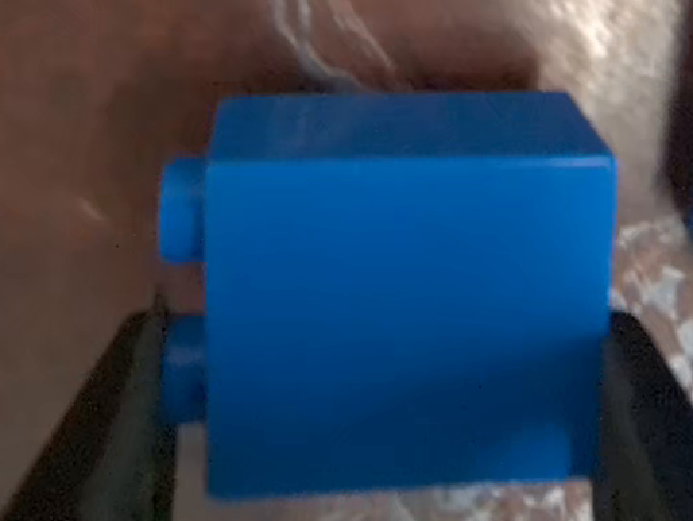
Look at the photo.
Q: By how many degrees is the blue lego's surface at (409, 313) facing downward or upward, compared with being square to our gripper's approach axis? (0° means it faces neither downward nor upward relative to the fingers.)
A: Upward by 21°.
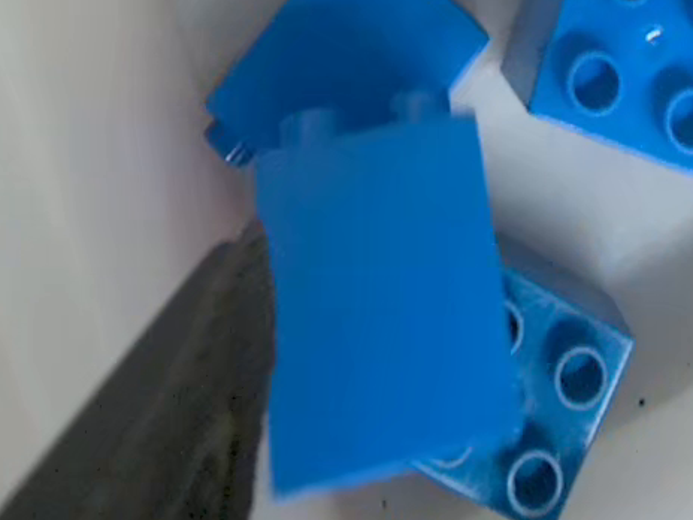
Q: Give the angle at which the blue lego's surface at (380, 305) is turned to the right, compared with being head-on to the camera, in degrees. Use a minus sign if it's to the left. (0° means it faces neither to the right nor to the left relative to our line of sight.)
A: -9
